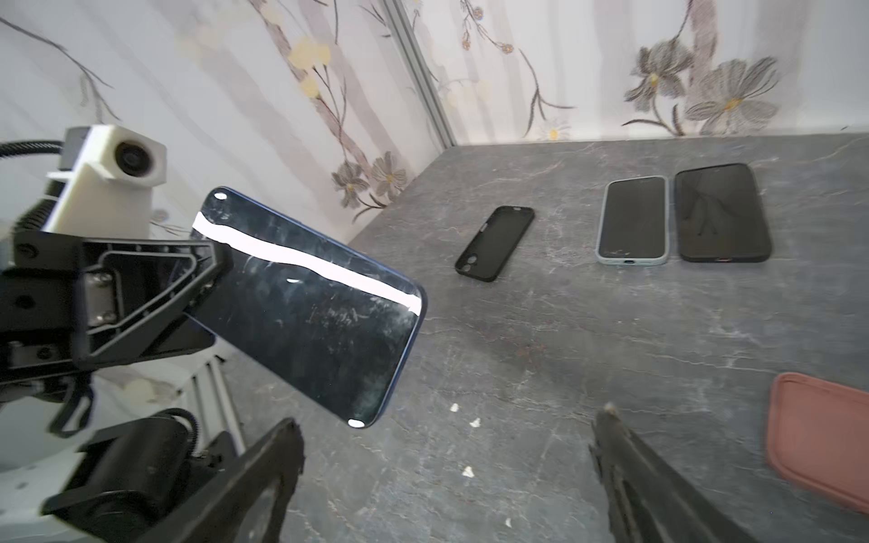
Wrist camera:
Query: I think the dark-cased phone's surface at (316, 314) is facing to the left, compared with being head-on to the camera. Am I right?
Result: Yes
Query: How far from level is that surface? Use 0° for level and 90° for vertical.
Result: 41 degrees
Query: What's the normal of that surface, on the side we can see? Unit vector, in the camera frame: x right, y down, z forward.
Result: x=-0.27, y=-0.08, z=-0.96
